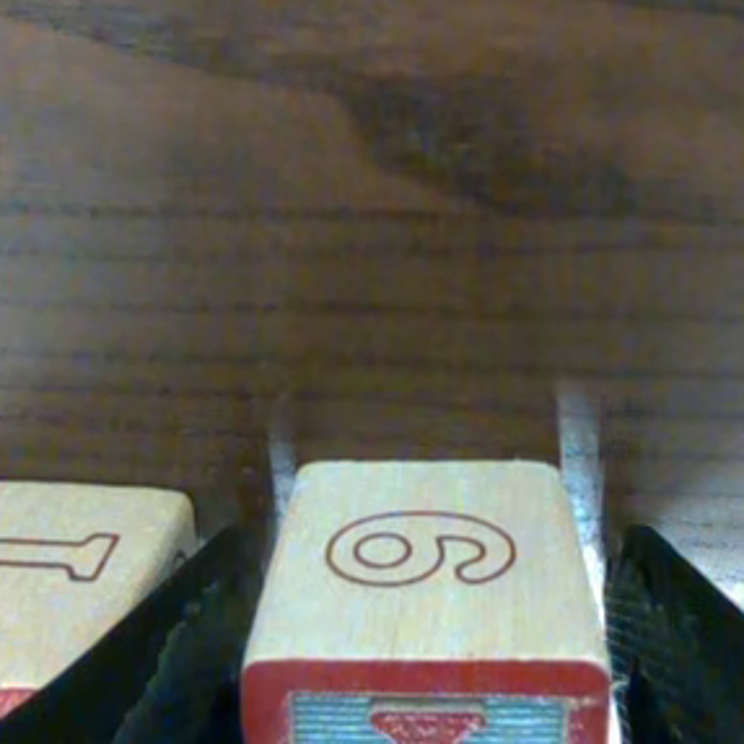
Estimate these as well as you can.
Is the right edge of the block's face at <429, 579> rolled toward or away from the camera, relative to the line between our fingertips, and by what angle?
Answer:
toward by 1 degree
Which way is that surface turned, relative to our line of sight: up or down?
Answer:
up
